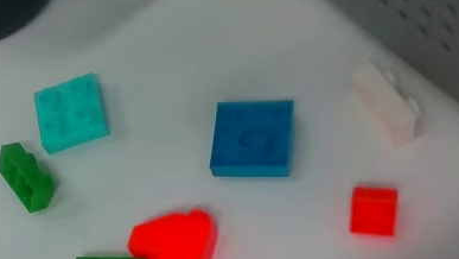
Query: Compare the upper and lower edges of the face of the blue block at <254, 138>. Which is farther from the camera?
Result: Upper
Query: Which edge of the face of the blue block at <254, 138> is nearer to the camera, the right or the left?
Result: Right
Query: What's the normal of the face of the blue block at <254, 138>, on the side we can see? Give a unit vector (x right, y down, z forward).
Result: (-0.17, -0.51, -0.84)
